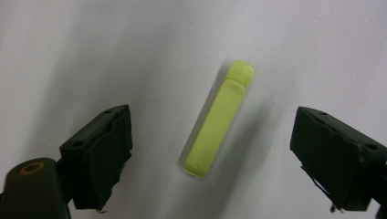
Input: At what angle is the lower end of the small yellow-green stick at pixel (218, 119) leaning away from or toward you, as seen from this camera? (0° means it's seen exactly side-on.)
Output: 4° away from me.
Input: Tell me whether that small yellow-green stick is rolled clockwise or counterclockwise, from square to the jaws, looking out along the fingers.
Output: Clockwise.
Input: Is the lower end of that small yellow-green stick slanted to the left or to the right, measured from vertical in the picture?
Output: To the left.
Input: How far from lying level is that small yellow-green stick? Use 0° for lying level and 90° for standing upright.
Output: 1°.
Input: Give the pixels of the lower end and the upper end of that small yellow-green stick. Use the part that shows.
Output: (191, 175) and (246, 63)
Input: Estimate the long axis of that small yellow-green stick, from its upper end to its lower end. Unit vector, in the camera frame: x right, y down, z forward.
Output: (-0.43, 0.90, 0.07)
